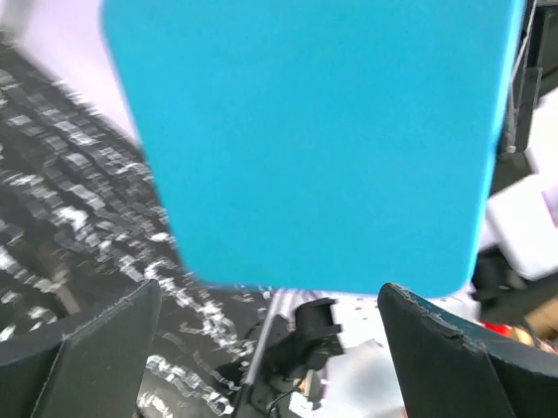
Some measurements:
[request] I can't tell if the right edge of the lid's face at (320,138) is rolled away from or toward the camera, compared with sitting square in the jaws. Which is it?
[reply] toward
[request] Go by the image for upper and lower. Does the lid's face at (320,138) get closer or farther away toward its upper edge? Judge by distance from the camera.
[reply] closer
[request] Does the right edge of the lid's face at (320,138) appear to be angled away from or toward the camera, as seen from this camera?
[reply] toward
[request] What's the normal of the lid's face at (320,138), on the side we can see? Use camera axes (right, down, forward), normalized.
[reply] (-0.25, 0.52, -0.82)
